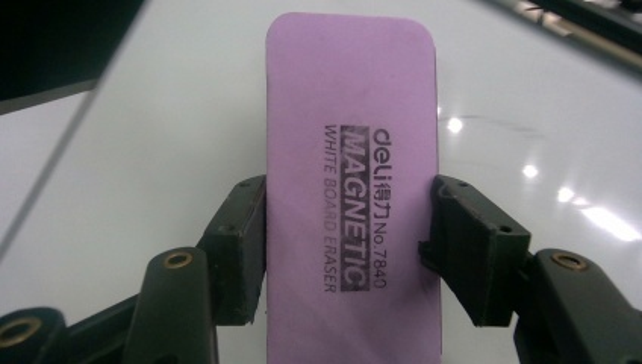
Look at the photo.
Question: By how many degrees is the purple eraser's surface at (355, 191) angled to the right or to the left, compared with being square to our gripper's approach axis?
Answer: right by 5 degrees

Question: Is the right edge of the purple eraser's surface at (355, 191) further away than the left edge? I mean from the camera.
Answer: yes

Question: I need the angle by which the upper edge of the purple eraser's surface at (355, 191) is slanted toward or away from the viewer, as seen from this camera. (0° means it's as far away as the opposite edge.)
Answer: toward by 2 degrees

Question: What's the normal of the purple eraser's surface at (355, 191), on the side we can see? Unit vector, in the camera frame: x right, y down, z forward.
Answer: x=0.10, y=0.00, z=-1.00

